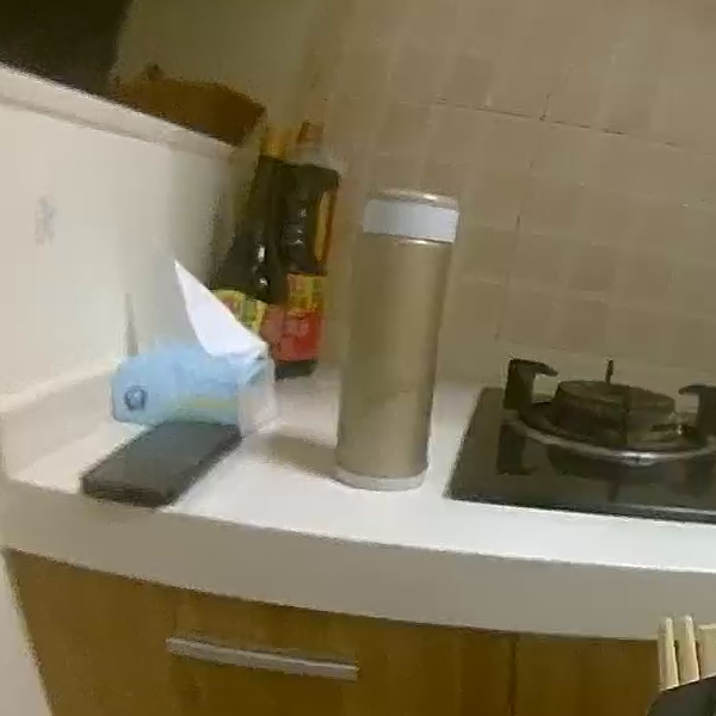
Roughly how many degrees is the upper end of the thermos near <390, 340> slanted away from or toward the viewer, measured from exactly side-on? 6 degrees toward
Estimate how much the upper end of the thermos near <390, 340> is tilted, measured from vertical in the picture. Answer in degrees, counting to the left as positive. -7
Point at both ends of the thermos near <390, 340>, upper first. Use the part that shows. <413, 192> and <379, 489>
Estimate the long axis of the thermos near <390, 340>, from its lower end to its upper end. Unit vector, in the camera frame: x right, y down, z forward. (0.09, -0.99, -0.12)
